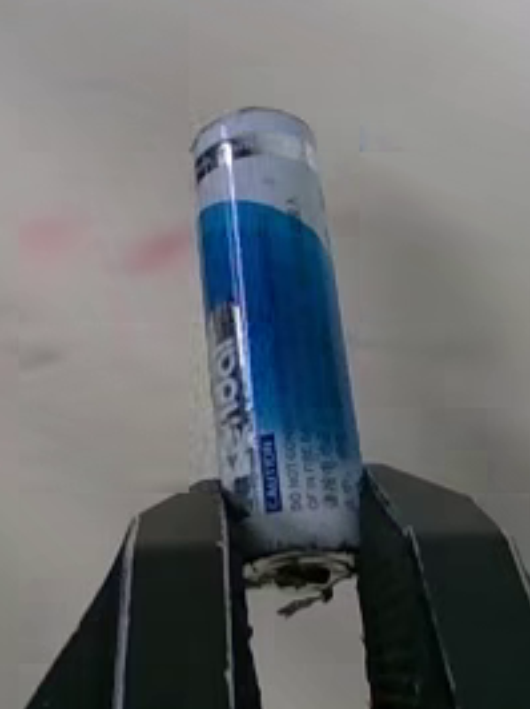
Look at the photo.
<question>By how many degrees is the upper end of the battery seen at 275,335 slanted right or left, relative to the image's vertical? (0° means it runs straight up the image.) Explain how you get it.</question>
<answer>Ends: upper 253,107; lower 295,556
Result: left by 5 degrees</answer>
